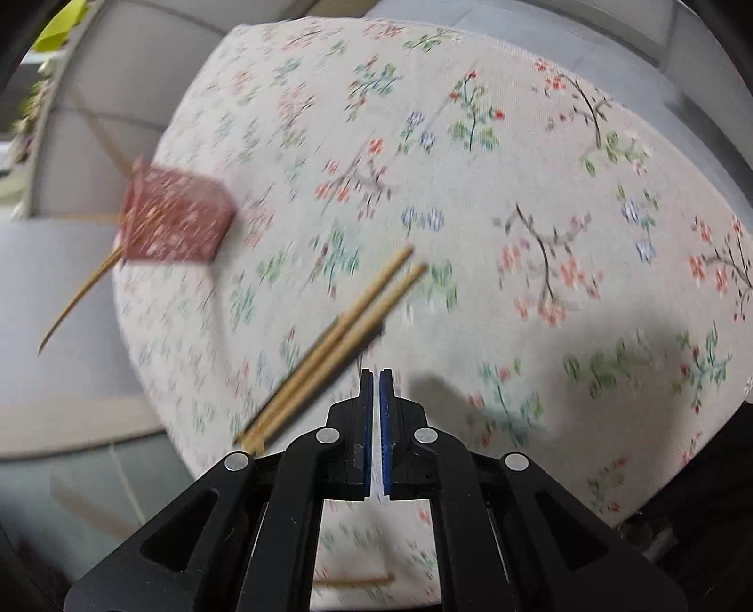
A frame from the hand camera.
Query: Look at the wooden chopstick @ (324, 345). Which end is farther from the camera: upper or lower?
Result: the lower end
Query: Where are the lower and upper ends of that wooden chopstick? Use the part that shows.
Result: (239, 445) and (412, 246)
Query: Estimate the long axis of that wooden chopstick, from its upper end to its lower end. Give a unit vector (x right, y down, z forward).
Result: [-0.62, 0.68, 0.38]
